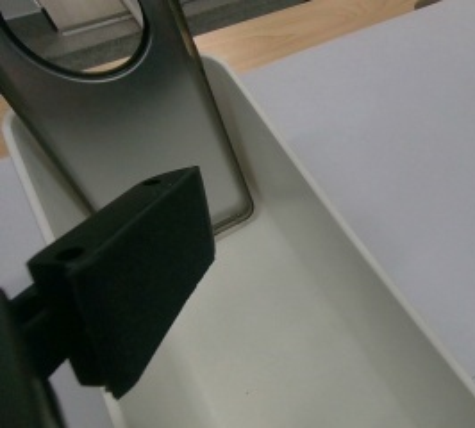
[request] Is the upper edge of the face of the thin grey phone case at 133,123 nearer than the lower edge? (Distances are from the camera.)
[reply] yep
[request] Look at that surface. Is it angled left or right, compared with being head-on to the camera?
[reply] right
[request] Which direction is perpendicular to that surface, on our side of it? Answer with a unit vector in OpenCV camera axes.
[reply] x=0.37, y=0.45, z=-0.81
